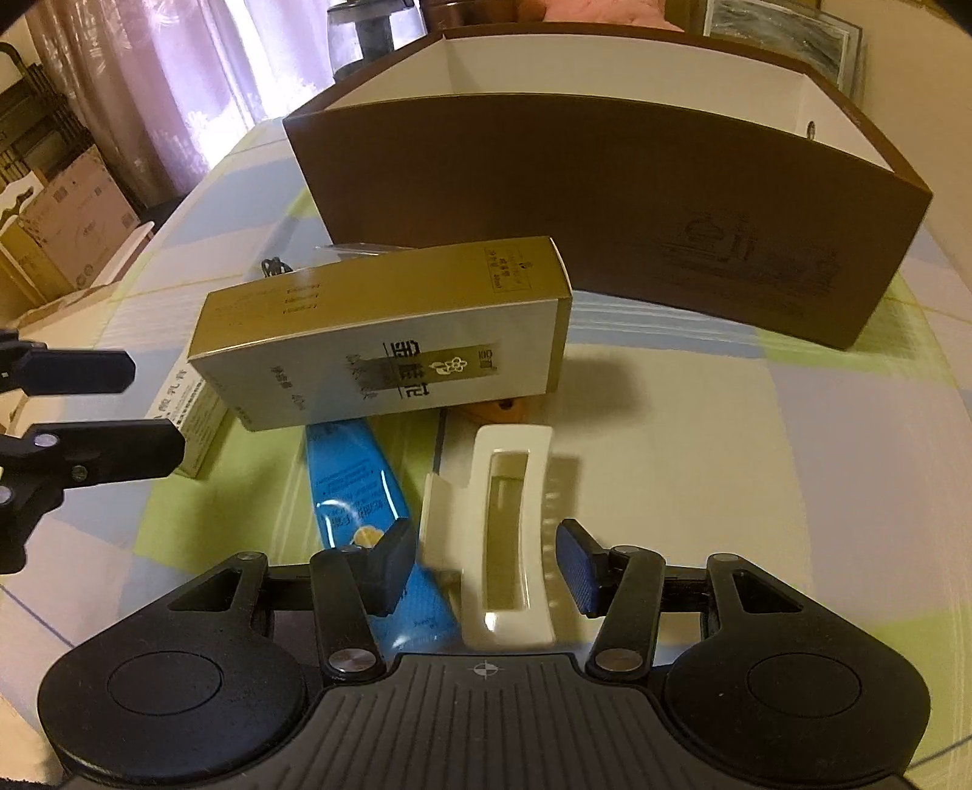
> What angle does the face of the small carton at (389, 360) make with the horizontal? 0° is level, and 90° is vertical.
89°.
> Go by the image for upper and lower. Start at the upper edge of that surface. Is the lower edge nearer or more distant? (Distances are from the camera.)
More distant.
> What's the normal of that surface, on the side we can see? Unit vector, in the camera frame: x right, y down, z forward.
x=0.10, y=0.80, z=-0.59
